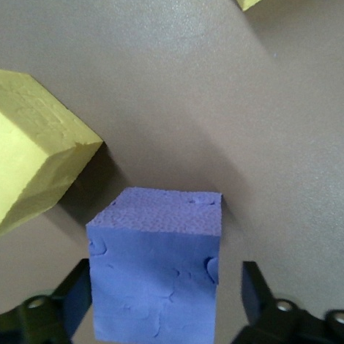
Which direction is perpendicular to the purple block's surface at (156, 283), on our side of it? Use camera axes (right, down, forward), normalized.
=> (-0.16, 0.23, -0.96)
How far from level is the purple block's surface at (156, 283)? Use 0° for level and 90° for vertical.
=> 1°
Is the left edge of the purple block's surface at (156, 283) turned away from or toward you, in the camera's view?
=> away
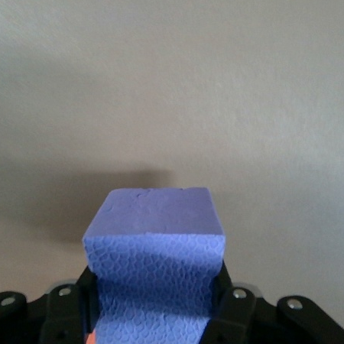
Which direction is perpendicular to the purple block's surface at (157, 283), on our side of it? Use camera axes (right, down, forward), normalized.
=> (0.01, 0.28, -0.96)
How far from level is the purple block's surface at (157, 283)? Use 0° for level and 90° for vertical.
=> 6°
